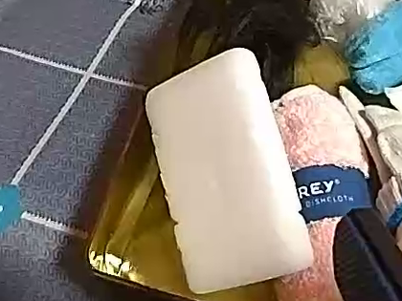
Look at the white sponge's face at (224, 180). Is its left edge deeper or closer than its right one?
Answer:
Deeper
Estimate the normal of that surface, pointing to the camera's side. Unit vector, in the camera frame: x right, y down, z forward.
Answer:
[-0.54, -0.04, -0.84]
